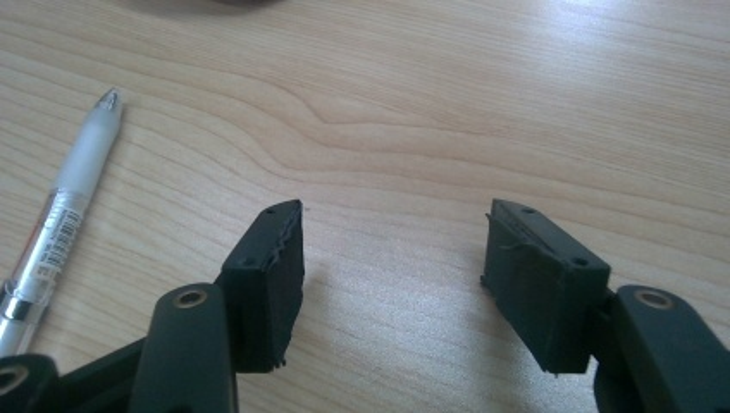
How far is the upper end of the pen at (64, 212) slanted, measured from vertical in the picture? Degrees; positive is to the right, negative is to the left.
22

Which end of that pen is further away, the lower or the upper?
upper

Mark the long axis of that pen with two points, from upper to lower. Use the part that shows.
(114, 88) and (3, 357)

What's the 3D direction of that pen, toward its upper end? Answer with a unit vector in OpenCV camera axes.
[-0.06, -0.86, 0.51]

